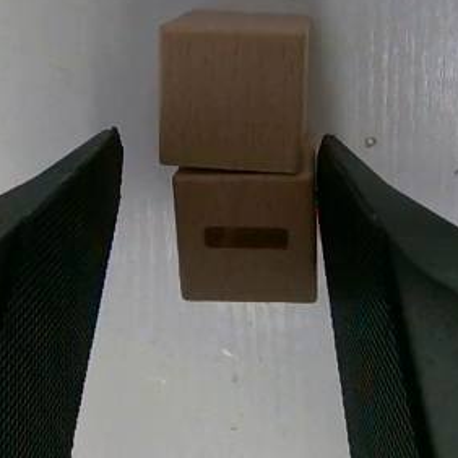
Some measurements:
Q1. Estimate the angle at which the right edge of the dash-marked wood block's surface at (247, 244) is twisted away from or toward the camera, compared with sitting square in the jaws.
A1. 7° toward.

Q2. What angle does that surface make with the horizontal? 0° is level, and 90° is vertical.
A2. 0°.

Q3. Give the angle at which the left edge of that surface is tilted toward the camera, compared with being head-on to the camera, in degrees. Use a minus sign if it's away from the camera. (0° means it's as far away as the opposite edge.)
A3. -8

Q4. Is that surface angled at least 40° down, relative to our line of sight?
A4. Nope.

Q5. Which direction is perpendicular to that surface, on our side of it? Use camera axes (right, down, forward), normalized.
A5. x=-0.15, y=0.43, z=-0.89

